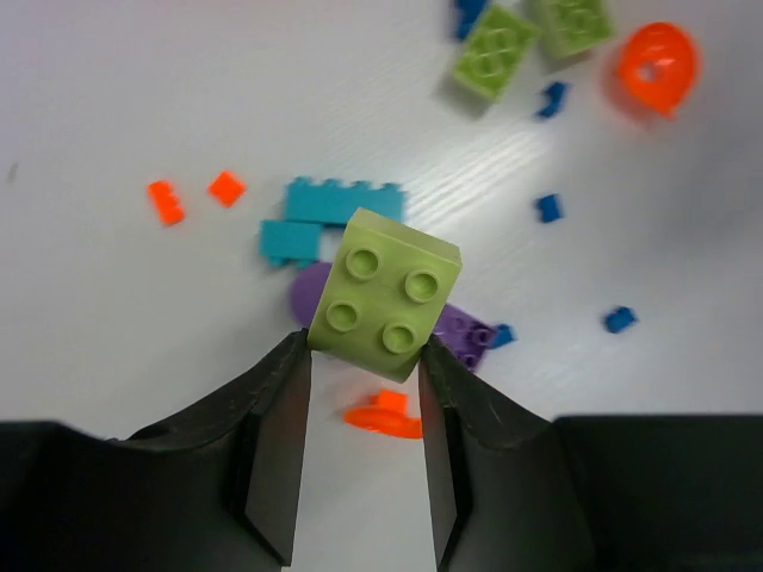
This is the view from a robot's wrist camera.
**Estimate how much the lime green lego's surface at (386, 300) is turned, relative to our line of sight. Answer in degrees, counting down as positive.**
22

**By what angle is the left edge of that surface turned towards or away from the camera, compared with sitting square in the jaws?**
away from the camera by 4 deg

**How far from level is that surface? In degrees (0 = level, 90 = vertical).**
20 deg

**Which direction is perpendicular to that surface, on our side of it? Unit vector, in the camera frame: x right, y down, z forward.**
x=-0.07, y=0.34, z=-0.94

